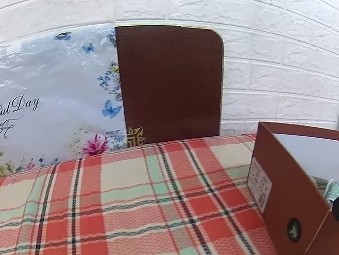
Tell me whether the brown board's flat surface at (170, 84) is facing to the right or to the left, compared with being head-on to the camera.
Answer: Right.
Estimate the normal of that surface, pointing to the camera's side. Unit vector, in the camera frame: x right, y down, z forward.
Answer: [0.29, 0.29, -0.91]
